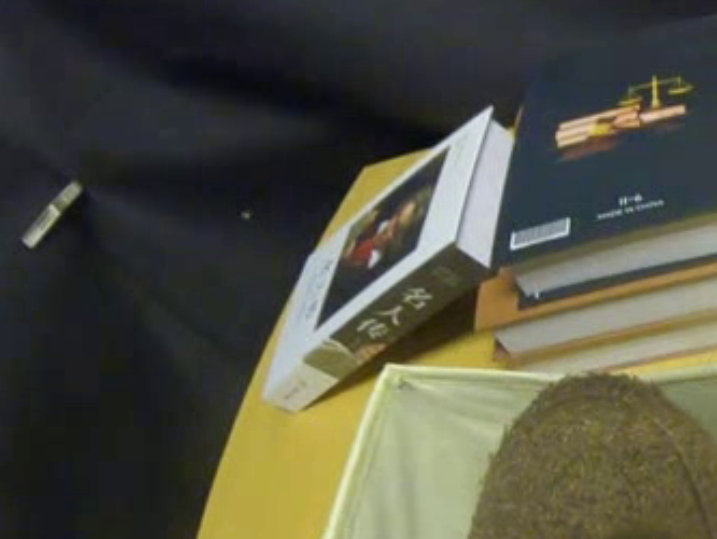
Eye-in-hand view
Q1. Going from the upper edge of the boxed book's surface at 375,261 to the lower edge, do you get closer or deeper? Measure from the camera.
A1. closer

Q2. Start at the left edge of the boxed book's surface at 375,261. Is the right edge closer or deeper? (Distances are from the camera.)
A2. closer

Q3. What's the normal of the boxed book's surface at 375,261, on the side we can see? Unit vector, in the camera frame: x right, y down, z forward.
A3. (-0.82, -0.49, -0.31)

